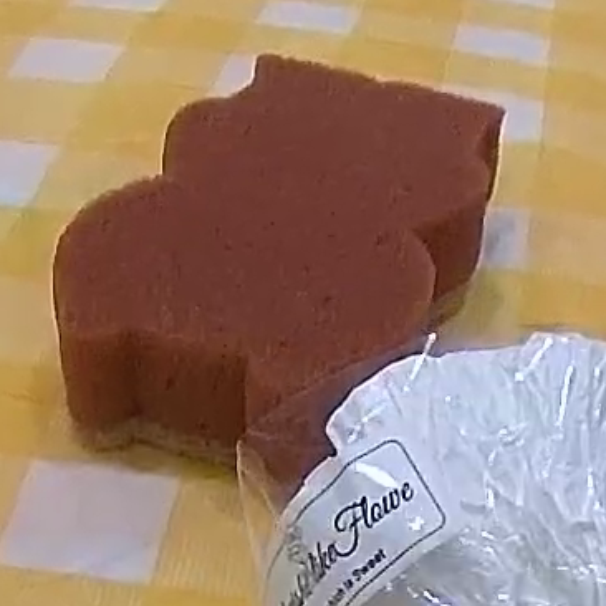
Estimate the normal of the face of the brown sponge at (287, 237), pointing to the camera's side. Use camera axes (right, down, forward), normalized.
x=0.05, y=-0.78, z=-0.63

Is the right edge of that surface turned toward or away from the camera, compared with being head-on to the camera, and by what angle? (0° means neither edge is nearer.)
away by 4 deg

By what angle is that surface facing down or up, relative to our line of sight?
up by 54 deg

